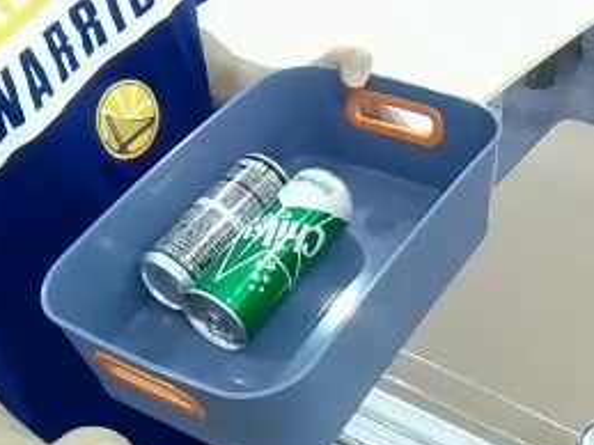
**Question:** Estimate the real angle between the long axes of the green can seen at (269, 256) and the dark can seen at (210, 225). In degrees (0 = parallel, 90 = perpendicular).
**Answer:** 2°

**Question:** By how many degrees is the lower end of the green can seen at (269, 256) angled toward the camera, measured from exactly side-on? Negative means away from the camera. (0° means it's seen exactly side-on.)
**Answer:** 28

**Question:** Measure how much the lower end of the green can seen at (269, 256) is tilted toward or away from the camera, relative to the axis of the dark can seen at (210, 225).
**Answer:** toward by 1°

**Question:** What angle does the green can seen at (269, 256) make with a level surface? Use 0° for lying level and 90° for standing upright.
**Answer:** 3°

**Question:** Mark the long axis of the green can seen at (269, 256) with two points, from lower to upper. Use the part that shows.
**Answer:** (202, 334) and (338, 179)

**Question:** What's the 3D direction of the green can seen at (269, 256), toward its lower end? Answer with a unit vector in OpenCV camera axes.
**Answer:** [-0.57, 0.64, -0.51]

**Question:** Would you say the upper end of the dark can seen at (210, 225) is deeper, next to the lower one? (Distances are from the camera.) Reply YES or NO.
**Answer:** YES

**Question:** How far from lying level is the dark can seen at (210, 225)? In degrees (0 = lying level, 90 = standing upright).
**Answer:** 4°

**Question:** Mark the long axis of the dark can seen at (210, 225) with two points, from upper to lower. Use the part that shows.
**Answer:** (274, 161) and (149, 291)

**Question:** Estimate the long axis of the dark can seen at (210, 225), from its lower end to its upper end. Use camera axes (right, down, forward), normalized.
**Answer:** [0.59, -0.64, 0.49]

